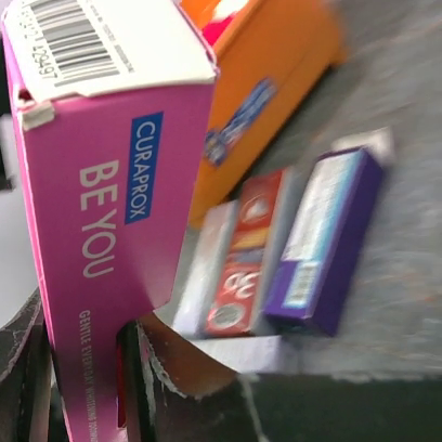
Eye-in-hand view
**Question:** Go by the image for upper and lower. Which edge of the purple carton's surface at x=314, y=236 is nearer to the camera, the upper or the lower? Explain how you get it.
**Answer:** Normal (right, down, forward): (-0.58, -0.56, -0.59)
Result: lower

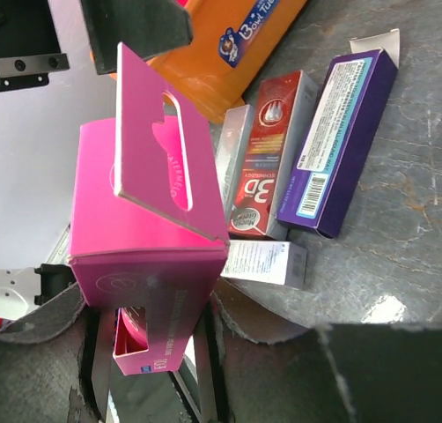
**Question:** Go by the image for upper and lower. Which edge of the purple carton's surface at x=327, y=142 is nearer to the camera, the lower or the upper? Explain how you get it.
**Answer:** Normal (right, down, forward): (-0.62, -0.30, -0.73)
Result: lower

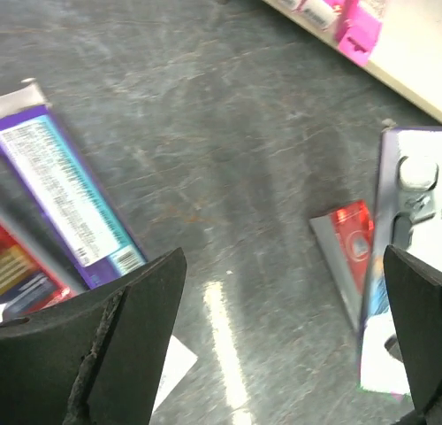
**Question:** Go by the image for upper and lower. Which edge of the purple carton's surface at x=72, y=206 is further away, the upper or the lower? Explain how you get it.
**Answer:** Normal (right, down, forward): (0.30, -0.15, -0.94)
Result: upper

